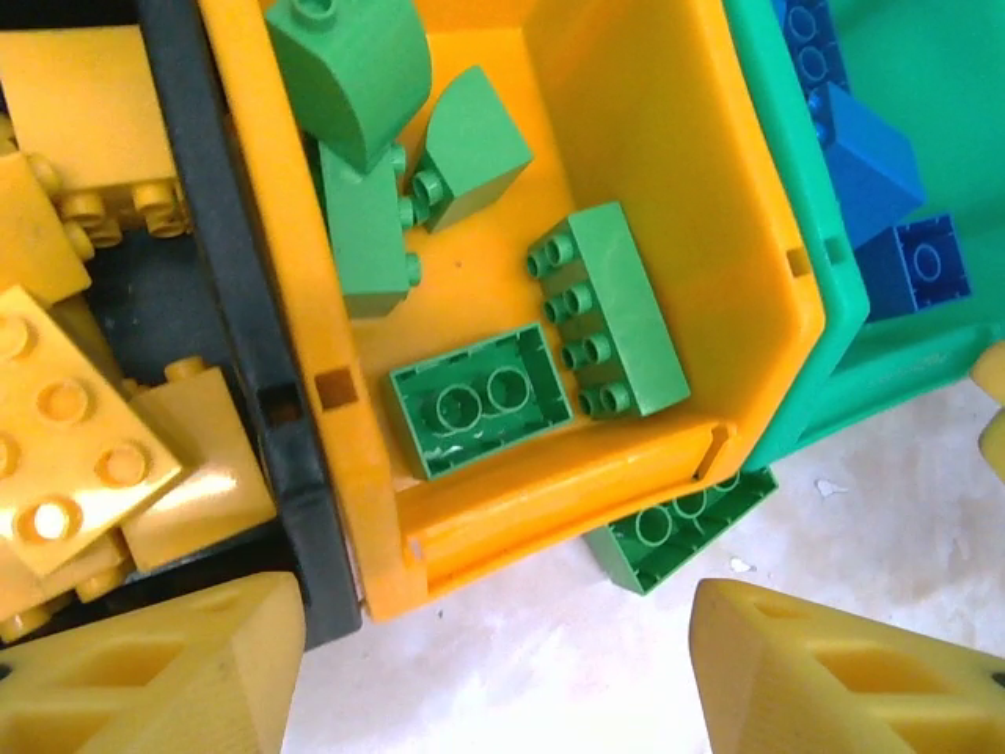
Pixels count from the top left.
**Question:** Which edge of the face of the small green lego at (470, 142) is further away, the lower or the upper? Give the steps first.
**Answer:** Normal (right, down, forward): [0.32, -0.11, -0.94]
Result: upper

